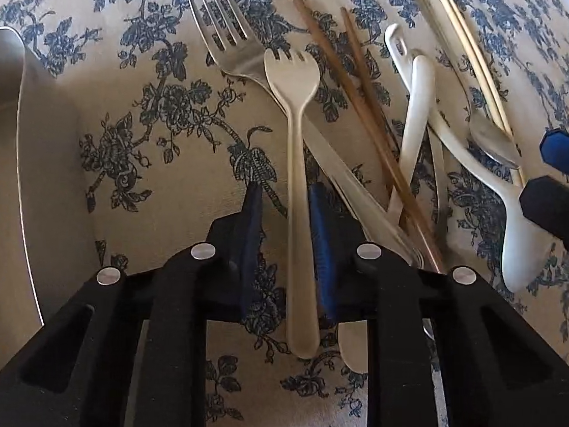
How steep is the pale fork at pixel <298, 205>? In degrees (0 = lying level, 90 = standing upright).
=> 2°
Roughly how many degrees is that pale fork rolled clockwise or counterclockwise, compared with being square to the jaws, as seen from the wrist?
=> Counterclockwise by 2°
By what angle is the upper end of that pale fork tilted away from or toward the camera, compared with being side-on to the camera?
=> Away by 7°
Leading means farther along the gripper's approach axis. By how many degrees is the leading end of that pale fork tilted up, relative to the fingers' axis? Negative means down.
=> 52
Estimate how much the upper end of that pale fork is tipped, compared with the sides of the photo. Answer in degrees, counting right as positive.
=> -2
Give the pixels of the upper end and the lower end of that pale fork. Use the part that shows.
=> <291, 49> and <302, 359>
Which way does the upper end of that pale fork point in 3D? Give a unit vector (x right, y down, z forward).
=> [-0.03, -1.00, 0.08]
